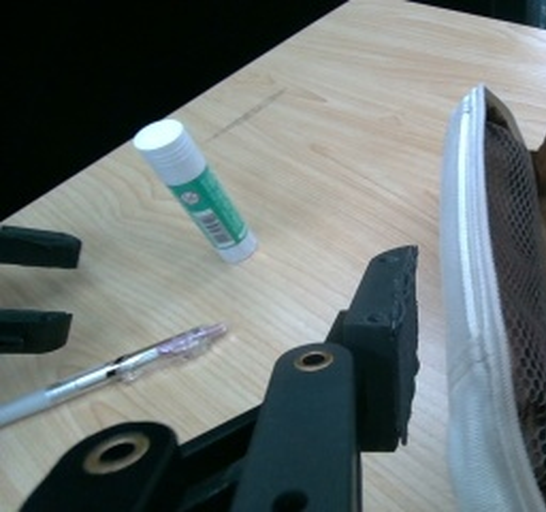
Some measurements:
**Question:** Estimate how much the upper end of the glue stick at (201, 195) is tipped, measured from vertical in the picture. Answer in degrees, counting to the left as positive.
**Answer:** 35

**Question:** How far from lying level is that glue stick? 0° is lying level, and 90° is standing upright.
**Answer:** 89 degrees

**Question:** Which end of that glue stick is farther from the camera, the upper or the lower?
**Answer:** lower

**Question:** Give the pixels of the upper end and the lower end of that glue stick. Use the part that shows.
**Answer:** (152, 125) and (245, 258)

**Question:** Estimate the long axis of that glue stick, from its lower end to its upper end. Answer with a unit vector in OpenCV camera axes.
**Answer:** [-0.37, -0.63, -0.69]

